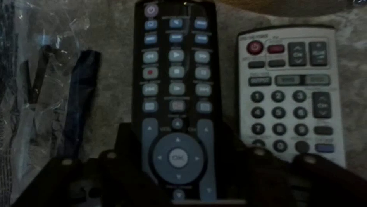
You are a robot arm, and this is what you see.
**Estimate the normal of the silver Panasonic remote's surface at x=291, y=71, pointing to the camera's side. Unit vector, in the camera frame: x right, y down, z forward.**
(-0.10, -0.18, -0.98)

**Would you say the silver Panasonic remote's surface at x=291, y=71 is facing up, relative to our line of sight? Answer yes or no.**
Yes

